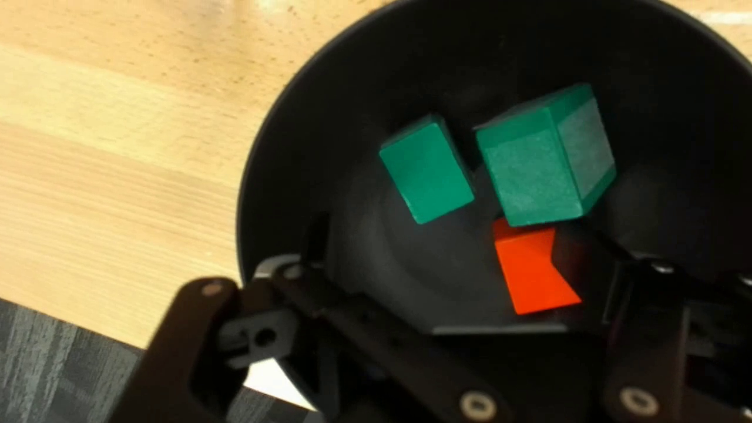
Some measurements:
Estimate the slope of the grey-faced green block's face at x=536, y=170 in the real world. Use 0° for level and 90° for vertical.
19°
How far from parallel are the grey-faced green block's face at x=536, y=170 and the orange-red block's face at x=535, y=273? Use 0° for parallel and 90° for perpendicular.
13°
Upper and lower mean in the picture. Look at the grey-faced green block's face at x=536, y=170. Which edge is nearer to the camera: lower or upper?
upper
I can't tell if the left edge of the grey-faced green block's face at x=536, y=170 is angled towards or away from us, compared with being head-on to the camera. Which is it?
away
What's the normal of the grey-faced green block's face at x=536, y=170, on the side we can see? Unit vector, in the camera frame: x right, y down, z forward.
[-0.49, 0.42, -0.76]
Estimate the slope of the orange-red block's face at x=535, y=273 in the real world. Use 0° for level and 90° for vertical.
6°
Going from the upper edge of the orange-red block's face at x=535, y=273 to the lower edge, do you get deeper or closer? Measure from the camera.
deeper
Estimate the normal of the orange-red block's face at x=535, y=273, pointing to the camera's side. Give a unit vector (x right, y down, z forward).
[-0.34, 0.31, -0.89]
